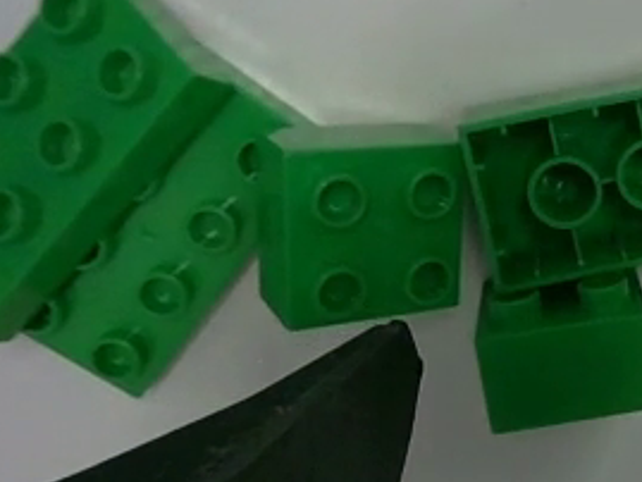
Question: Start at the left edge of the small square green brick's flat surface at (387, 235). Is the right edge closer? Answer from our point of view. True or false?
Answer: false

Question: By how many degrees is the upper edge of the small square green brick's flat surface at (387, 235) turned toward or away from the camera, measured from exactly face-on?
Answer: toward the camera by 14°

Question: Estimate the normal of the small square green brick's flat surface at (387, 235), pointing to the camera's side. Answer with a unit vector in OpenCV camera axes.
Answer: x=0.21, y=0.24, z=-0.95

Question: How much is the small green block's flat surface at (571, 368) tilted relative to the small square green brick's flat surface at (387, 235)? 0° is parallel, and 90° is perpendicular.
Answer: 25°

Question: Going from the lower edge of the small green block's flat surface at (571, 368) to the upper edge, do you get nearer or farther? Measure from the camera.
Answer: nearer

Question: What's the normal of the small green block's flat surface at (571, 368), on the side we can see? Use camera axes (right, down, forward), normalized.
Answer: x=-0.21, y=0.29, z=-0.93

